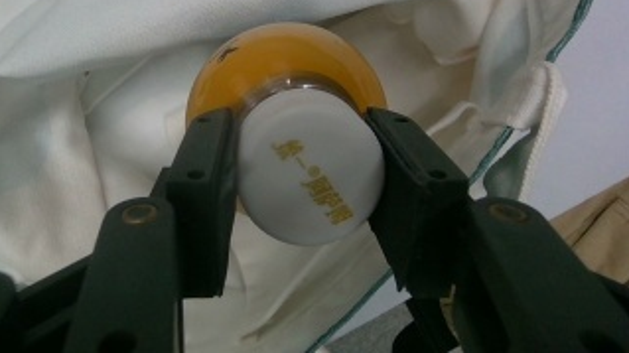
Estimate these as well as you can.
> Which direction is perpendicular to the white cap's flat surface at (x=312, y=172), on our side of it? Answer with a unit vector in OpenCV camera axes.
[0.10, 0.34, -0.94]
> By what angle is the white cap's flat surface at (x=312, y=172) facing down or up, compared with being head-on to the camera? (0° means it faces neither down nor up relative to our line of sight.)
down by 19 degrees
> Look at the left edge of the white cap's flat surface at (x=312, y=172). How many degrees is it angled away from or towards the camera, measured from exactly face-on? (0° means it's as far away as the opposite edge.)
towards the camera by 6 degrees
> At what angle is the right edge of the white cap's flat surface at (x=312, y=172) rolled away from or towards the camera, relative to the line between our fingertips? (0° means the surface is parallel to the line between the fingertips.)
towards the camera by 1 degree
